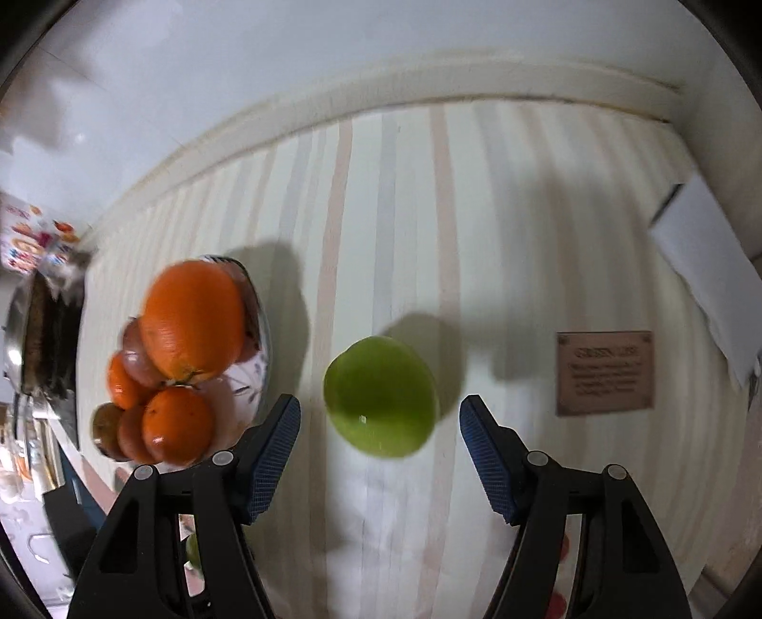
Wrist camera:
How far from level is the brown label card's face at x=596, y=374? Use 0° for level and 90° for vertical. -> 0 degrees
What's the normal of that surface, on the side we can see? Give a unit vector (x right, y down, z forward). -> [-0.28, -0.22, -0.93]
